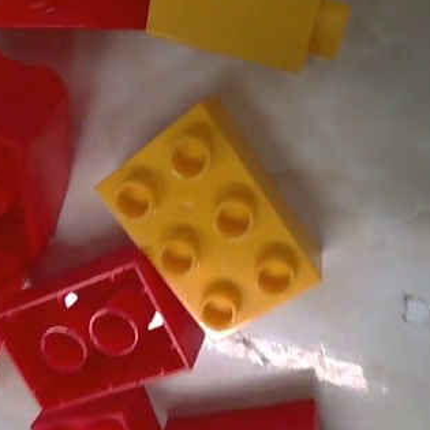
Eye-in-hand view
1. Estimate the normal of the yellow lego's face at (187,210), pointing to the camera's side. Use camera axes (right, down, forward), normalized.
x=-0.15, y=0.24, z=-0.96
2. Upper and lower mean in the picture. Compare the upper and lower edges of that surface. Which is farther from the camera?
the lower edge
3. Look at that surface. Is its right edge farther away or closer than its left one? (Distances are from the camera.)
closer
